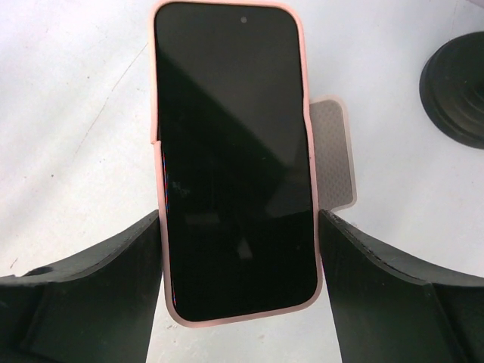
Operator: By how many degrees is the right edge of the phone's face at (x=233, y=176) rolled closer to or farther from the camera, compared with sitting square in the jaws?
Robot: Farther by 12°
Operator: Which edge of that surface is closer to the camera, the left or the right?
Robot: Left
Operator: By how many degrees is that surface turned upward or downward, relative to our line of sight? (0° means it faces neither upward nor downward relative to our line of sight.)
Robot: Up by 3°
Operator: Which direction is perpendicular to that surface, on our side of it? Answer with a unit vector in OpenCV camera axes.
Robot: [0.19, -0.03, -0.98]
